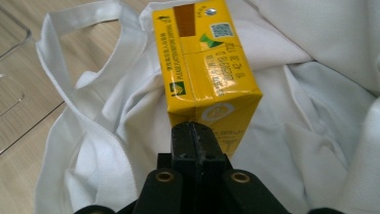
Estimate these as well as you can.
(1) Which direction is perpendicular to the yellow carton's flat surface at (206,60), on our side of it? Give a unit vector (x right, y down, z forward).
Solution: x=-0.06, y=-0.34, z=-0.94
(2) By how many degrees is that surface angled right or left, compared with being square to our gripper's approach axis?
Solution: Left by 11°.
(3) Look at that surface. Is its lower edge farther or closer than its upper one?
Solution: Closer.
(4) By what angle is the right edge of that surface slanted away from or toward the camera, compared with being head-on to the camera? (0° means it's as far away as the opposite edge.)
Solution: 0°.
